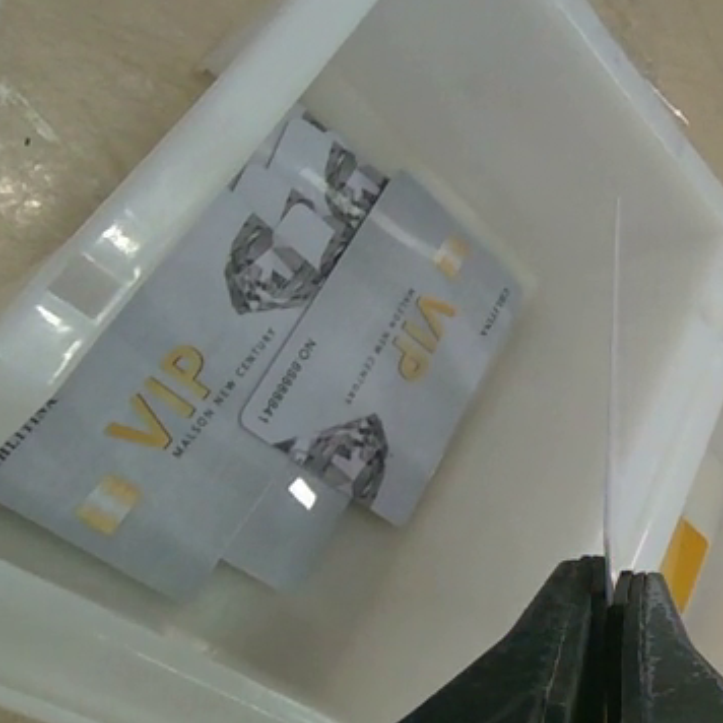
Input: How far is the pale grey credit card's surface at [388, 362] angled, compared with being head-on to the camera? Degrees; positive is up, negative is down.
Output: 7
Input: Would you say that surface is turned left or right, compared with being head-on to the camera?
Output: Right.
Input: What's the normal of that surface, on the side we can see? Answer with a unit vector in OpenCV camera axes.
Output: [0.49, -0.10, -0.86]
